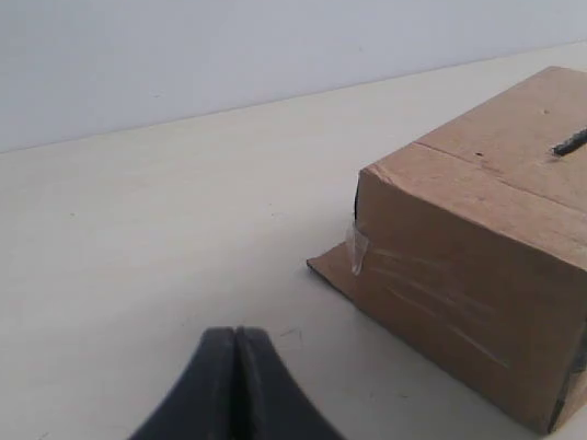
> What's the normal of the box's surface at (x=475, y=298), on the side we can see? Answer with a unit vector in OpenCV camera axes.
x=-0.75, y=0.37, z=-0.54
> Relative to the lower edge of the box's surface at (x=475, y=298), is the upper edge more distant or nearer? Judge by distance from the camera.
Nearer
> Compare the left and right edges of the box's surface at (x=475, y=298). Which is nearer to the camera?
Right
